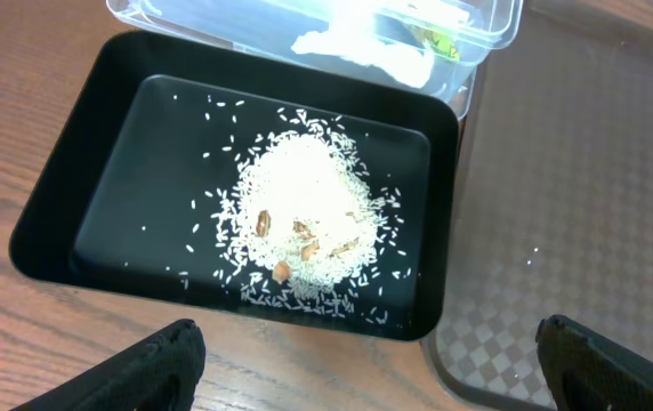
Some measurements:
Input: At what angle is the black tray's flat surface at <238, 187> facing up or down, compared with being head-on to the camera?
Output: 20 degrees up
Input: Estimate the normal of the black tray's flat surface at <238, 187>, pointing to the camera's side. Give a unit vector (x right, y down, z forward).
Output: [0.04, -0.29, -0.96]
